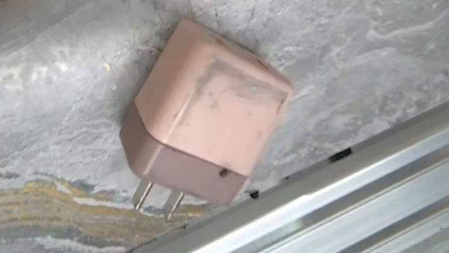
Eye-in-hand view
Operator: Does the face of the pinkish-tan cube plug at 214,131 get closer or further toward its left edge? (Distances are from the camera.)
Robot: closer
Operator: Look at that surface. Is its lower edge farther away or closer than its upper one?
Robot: farther away
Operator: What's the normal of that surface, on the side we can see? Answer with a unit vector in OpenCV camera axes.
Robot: [0.39, 0.48, -0.78]
